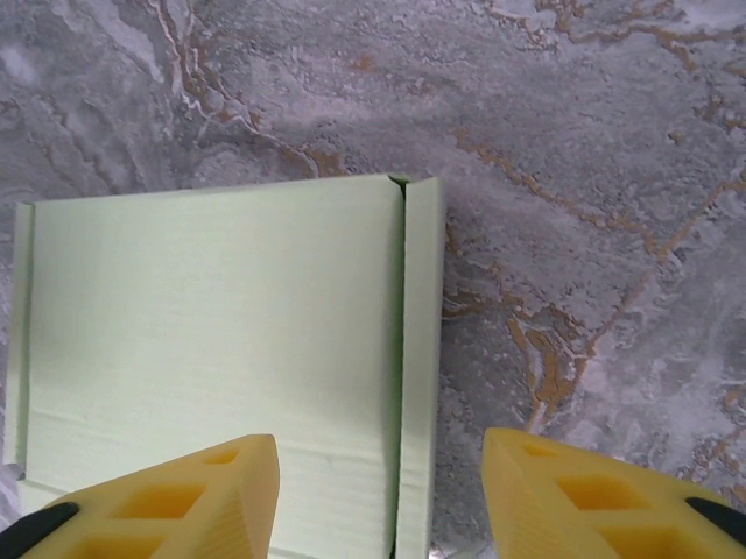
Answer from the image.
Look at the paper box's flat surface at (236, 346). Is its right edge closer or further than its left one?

Closer.

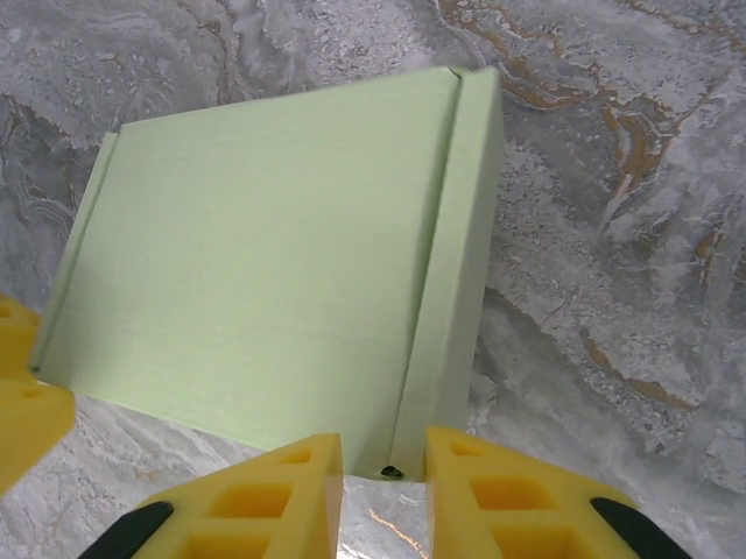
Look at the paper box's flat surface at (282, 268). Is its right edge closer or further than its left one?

Closer.

